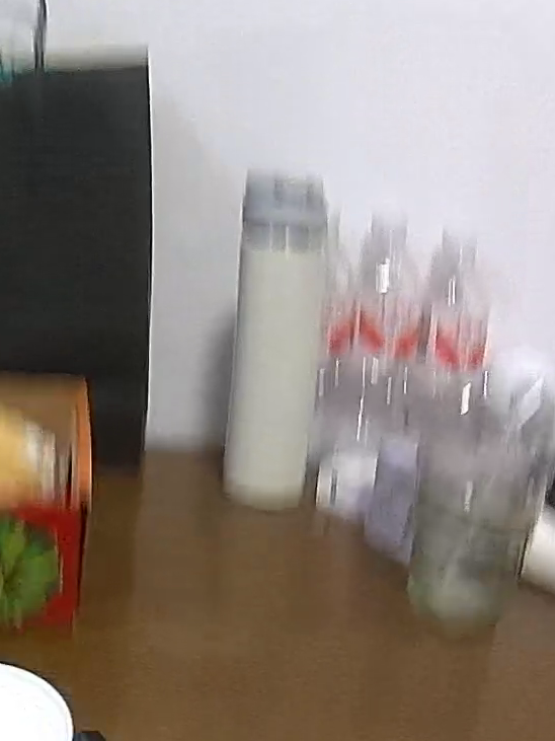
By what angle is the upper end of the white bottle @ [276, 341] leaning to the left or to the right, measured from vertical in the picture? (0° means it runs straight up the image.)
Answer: right by 5°
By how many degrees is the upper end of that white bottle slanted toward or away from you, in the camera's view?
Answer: toward by 6°
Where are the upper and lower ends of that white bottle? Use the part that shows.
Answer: [285, 176] and [257, 507]
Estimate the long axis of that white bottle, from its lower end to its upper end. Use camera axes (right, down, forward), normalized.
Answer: [0.12, -0.98, -0.14]
